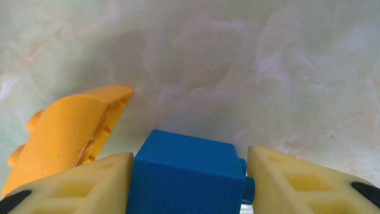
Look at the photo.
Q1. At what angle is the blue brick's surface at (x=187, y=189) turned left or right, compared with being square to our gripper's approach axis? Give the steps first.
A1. Normal (right, down, forward): (-0.06, 0.19, -0.98)
Fingers: (-0.02, -0.56, 0.83)
Result: 4 degrees left

